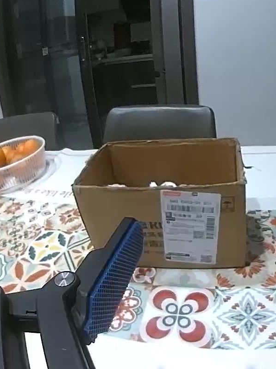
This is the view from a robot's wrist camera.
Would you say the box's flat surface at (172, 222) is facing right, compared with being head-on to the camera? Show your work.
Normal (right, down, forward): [-0.25, 0.54, -0.81]
Result: No

